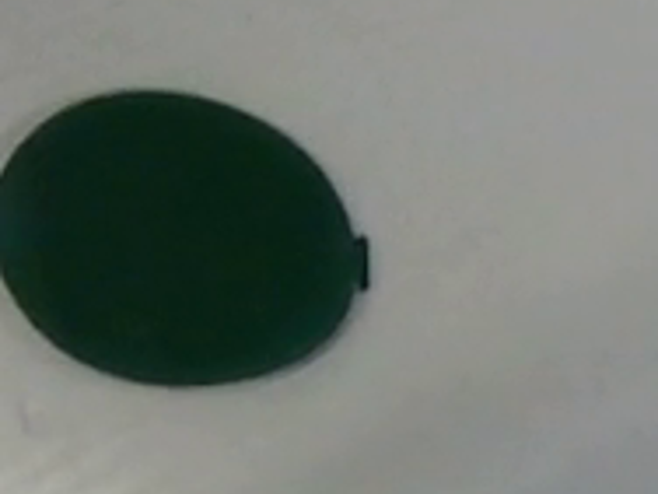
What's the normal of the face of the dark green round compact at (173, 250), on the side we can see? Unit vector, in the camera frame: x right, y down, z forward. (0.07, -0.22, -0.97)
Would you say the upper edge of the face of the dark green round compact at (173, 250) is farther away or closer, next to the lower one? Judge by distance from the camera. Farther away.
